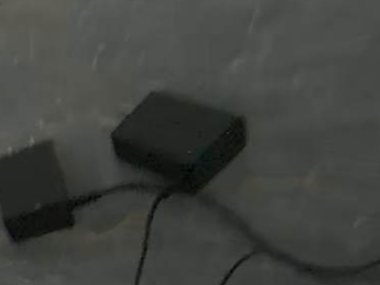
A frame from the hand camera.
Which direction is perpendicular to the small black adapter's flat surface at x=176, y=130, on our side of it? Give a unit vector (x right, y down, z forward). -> x=-0.14, y=-0.63, z=-0.77
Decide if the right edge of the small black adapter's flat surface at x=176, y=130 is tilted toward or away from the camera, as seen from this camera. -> toward
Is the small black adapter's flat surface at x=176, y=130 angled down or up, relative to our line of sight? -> up
